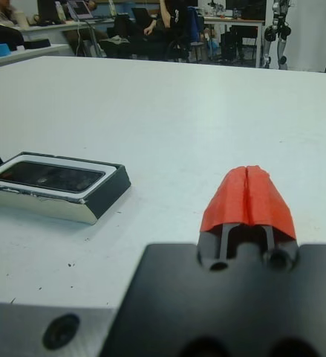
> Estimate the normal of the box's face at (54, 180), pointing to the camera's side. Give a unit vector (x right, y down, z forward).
(-0.20, -0.81, -0.55)
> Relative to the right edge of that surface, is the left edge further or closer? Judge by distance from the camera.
further
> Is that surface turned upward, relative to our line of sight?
yes
